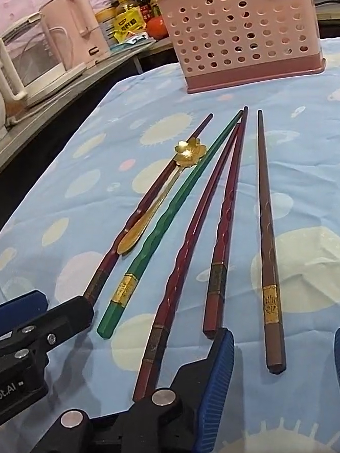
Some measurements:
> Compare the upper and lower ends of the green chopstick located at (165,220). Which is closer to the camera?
lower
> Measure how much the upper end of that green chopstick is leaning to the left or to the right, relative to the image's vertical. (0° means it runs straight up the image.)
32 degrees right
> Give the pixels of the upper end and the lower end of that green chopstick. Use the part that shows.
(242,110) and (101,337)
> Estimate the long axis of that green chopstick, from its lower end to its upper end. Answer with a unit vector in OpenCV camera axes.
[0.44, -0.72, 0.54]
